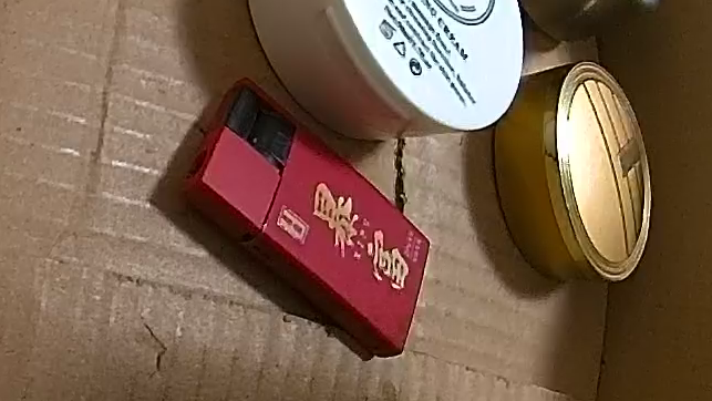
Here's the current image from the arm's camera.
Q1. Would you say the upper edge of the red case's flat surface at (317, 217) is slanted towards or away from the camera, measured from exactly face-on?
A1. away from the camera

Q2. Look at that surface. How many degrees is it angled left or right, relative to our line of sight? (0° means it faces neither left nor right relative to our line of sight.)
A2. right by 39°

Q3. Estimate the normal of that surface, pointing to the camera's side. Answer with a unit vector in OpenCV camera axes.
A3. x=0.66, y=-0.23, z=-0.72

